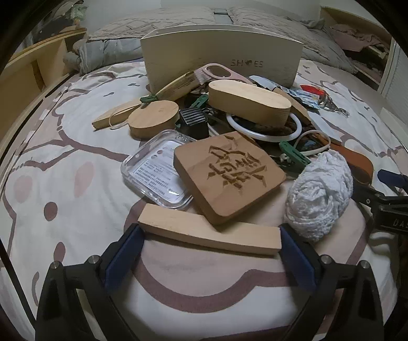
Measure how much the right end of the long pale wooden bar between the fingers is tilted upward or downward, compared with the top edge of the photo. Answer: Down by 12 deg.
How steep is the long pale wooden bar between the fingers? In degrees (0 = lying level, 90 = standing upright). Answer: 1 deg.
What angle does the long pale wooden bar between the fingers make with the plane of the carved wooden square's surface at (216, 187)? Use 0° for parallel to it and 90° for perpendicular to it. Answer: 10 deg.
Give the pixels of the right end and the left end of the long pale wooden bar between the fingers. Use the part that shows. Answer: (281, 245) and (138, 215)
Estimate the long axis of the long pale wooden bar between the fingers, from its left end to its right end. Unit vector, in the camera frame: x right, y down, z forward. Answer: x=0.97, y=0.18, z=-0.15
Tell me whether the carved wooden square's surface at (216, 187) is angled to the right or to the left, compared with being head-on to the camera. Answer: Right.
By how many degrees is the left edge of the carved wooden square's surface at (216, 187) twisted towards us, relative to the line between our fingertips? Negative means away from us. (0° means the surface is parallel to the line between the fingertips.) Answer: 10
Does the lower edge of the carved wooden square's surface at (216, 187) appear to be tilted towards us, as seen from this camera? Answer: Yes.
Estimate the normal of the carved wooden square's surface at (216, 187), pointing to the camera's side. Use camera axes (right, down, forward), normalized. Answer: x=0.17, y=-0.60, z=-0.78
